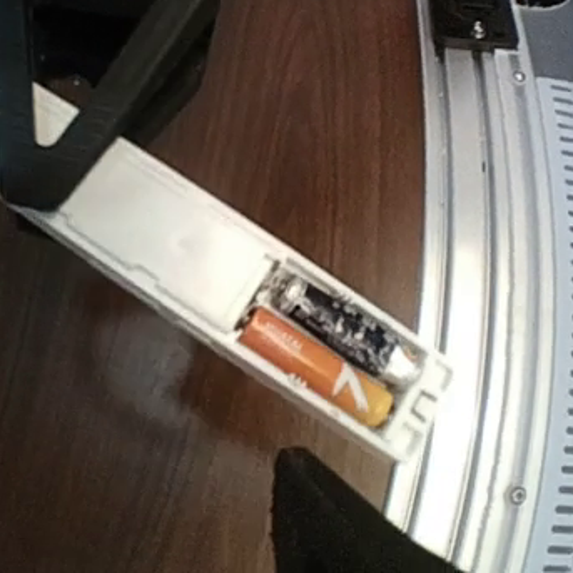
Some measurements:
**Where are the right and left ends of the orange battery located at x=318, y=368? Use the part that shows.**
x=388, y=416 and x=247, y=321

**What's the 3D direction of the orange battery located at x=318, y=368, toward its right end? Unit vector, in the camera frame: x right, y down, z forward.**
x=0.83, y=0.55, z=0.13

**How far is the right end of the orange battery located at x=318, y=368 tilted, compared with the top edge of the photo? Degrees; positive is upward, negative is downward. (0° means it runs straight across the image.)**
-34

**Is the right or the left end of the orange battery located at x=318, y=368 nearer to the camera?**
The left end.

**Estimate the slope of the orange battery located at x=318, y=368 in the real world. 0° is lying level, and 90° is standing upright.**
18°.

